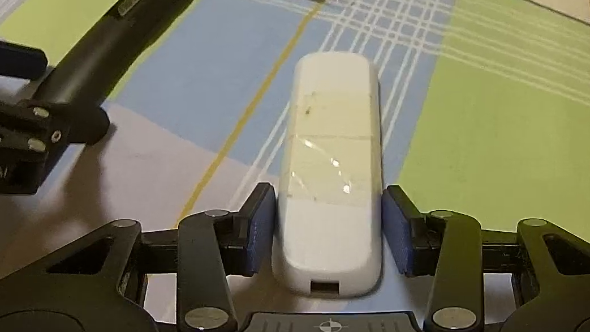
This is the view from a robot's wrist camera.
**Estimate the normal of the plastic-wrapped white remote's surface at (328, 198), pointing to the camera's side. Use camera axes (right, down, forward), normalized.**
x=-0.09, y=-0.49, z=-0.87

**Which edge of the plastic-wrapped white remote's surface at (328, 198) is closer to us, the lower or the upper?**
Lower.

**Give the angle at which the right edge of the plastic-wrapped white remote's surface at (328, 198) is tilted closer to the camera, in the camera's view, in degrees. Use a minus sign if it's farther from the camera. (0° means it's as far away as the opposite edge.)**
1

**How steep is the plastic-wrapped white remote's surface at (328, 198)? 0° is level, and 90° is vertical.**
3 degrees.

